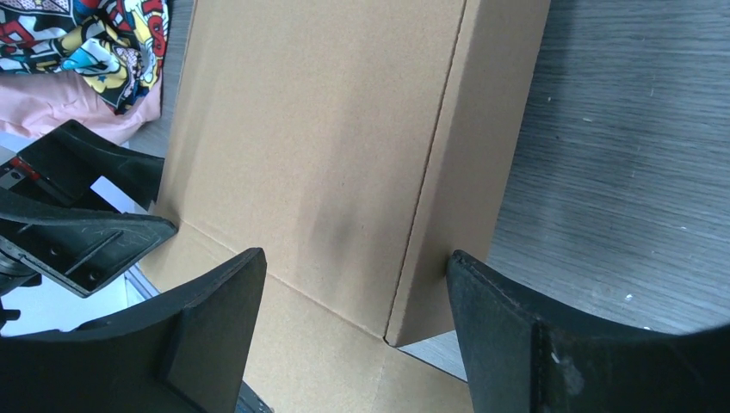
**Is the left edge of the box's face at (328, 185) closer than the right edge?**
no

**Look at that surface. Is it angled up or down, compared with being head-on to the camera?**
up

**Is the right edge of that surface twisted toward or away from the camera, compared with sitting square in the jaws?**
toward the camera

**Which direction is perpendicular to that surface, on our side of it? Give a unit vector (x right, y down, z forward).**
[-0.66, -0.10, -0.75]

